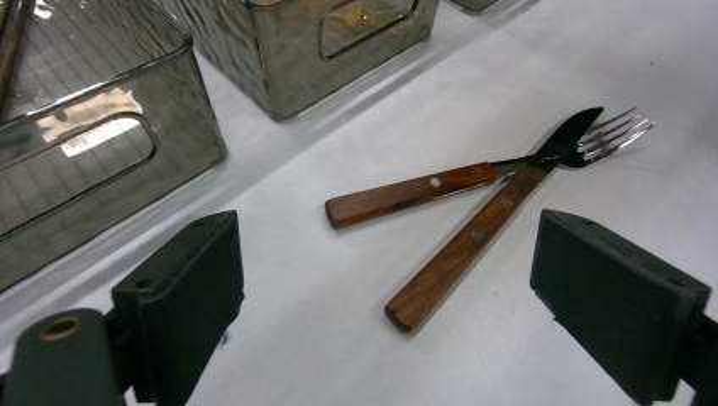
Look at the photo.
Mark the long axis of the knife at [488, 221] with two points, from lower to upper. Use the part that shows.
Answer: [394, 323] and [594, 104]
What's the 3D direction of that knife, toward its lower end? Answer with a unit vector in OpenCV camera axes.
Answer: x=-0.70, y=0.58, z=-0.43
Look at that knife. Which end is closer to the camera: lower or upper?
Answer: The lower end
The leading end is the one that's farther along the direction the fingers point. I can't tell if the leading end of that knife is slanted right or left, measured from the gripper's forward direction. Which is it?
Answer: Right
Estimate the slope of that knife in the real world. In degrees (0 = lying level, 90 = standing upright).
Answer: 2°
